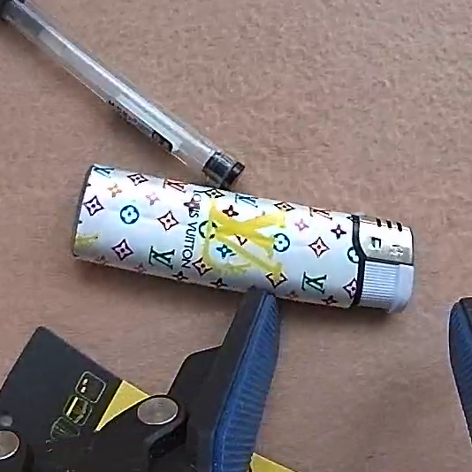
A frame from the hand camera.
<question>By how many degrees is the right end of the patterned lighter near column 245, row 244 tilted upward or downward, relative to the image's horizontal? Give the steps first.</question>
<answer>Ends: right column 414, row 273; left column 78, row 207
Result: 11 deg down</answer>
